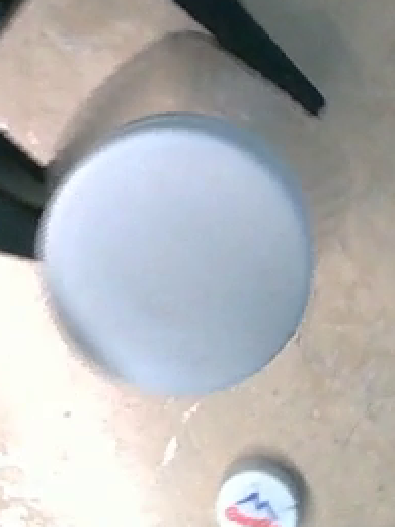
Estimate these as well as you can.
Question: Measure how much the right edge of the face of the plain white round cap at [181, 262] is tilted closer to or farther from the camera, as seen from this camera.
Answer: Farther by 1 degree.

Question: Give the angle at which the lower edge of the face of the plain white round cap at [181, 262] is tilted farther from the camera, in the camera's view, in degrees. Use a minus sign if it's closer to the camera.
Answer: 16

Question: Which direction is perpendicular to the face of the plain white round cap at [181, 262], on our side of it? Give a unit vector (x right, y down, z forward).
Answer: [0.03, 0.28, -0.96]

